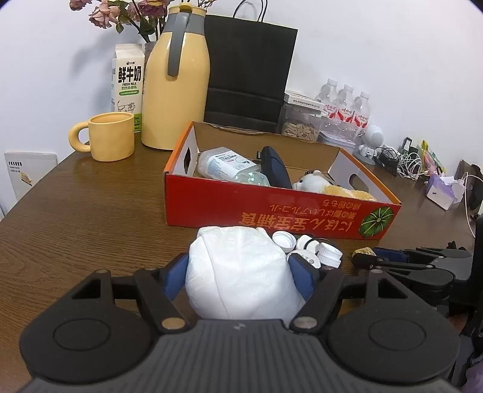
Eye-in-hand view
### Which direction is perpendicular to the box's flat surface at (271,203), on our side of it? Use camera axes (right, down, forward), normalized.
[0.07, 0.58, -0.81]

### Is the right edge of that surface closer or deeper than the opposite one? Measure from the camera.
Deeper

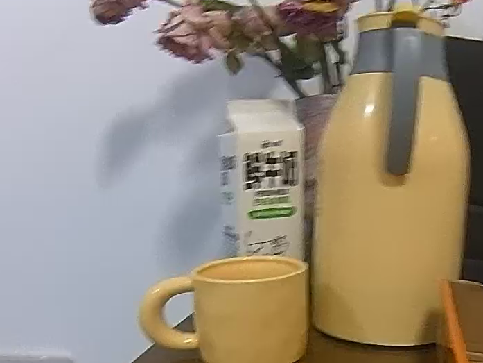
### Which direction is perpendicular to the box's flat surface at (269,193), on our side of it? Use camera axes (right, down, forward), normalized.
[0.23, 0.02, -0.97]

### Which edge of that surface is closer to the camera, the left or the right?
Left

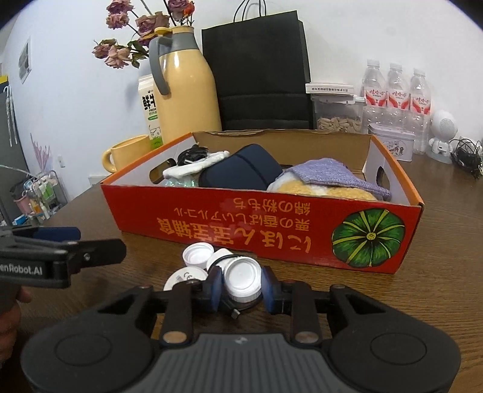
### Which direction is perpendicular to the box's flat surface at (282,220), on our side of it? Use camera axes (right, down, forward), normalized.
[-0.33, 0.50, -0.80]

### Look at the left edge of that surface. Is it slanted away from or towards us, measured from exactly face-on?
Away

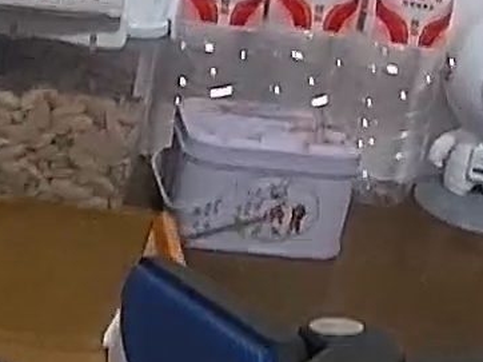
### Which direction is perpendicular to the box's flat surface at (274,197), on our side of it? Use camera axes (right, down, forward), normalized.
[0.20, 0.35, -0.92]

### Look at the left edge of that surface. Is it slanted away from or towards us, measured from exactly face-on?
Towards

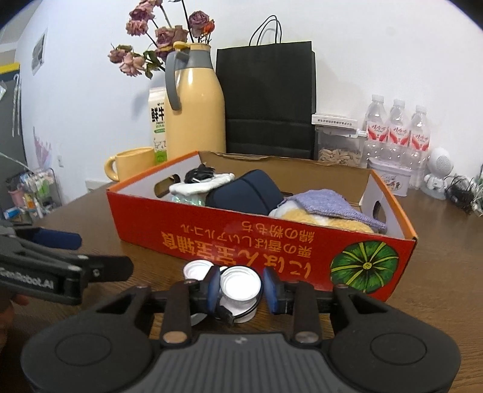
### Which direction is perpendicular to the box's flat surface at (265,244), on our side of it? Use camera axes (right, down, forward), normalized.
[-0.35, 0.39, -0.85]

